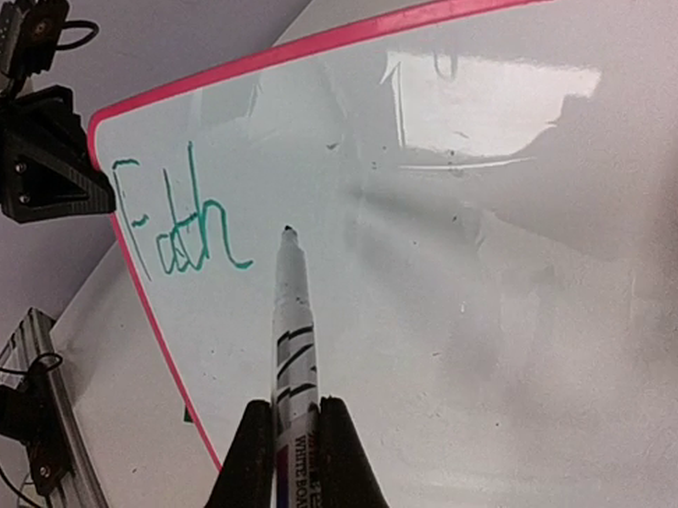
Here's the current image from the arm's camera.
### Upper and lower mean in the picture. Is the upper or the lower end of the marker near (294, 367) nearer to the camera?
The lower end

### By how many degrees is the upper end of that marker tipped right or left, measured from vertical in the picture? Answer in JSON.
{"direction": "left", "degrees": 2}

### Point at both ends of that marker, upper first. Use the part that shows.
(290, 226) and (300, 507)

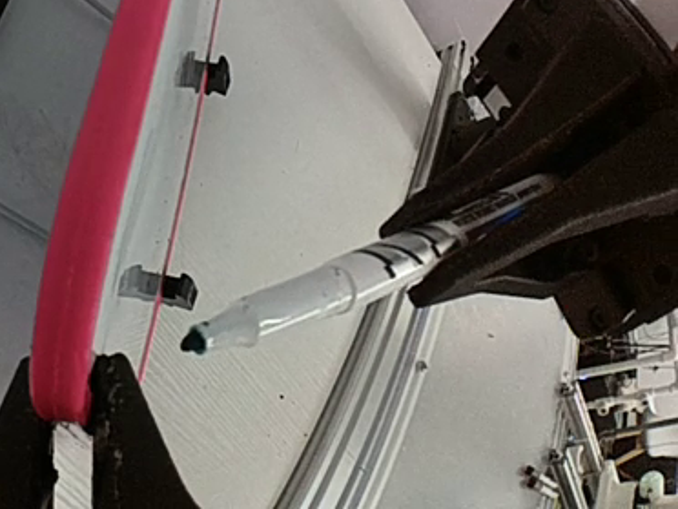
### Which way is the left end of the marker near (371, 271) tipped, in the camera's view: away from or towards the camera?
Towards

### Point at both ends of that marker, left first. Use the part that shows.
(180, 345) and (553, 177)

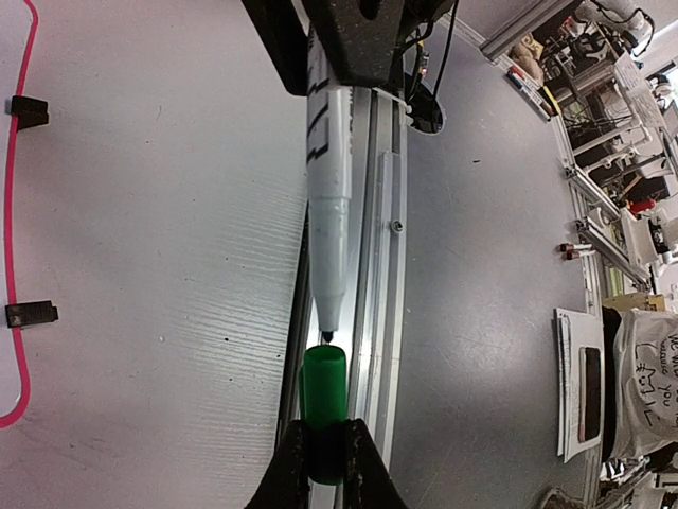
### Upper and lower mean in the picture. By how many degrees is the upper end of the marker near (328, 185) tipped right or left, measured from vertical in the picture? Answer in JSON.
{"direction": "left", "degrees": 1}

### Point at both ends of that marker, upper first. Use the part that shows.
(325, 28) and (331, 341)

